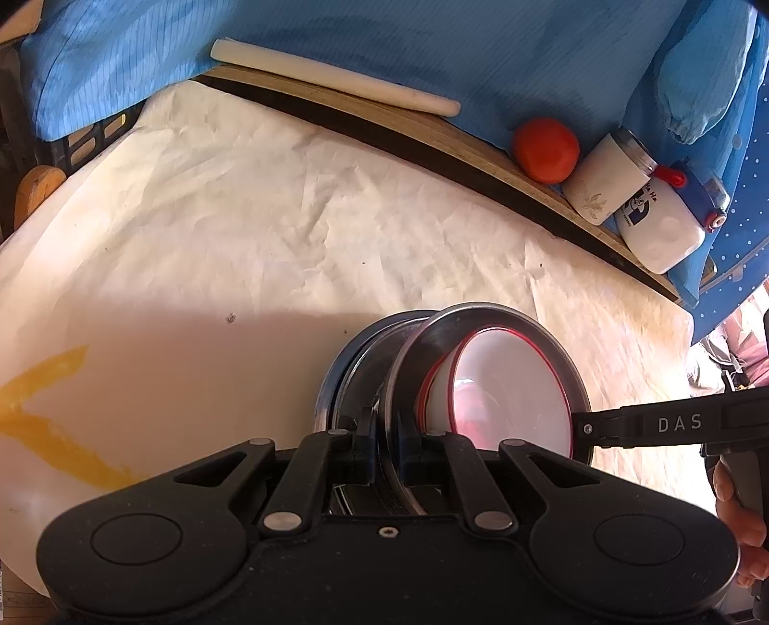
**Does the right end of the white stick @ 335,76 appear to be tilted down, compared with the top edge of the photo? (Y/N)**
Y

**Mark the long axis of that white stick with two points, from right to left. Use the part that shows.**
455,119 and 210,52

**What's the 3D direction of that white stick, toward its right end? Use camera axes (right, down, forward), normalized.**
x=0.92, y=0.17, z=0.35

